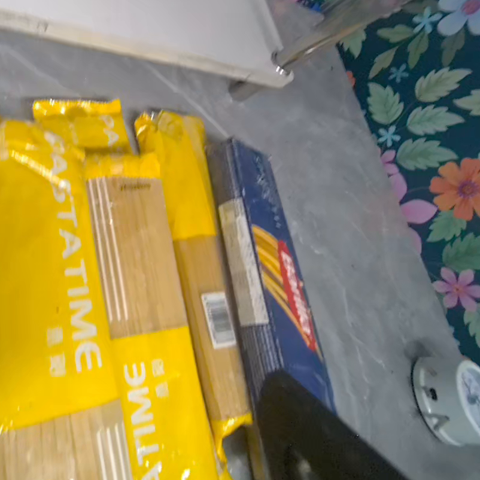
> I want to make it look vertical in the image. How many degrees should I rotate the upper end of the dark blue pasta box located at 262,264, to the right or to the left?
turn it 14 degrees to the right
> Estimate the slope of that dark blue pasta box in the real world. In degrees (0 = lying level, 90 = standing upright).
3 degrees
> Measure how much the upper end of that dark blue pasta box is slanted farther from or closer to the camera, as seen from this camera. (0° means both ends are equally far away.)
13 degrees farther from the camera
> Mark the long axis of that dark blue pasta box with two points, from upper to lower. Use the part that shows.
231,138 and 299,415
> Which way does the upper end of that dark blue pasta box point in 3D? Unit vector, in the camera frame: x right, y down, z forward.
(-0.19, -0.95, 0.26)
